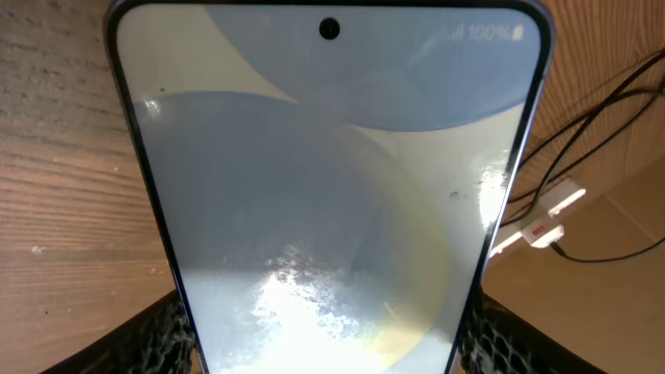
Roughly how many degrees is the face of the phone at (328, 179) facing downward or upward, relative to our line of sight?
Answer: 26 deg down
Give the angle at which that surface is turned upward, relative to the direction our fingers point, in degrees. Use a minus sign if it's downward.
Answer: -1
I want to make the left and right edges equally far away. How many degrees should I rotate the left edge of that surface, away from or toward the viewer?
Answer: Turn it 2 deg toward the viewer
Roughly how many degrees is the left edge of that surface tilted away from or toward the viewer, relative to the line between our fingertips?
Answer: 1 deg away
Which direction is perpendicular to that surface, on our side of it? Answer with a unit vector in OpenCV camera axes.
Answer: [-0.02, 0.46, -0.89]
